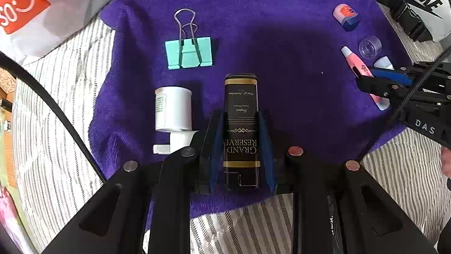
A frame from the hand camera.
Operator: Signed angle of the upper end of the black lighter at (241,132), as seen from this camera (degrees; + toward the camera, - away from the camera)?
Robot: -5
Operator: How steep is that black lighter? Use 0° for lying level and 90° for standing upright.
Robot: 1 degree
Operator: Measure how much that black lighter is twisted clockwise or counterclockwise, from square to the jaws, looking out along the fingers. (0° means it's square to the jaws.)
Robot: counterclockwise by 2 degrees
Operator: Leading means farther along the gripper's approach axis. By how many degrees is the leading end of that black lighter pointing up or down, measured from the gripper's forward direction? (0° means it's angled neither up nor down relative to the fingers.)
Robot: up by 50 degrees
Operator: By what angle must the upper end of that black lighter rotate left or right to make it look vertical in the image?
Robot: turn it right by 1 degree
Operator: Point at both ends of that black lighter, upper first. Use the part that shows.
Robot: (239,73) and (242,189)
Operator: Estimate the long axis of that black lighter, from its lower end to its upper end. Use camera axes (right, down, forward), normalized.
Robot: [0.00, -0.99, 0.11]
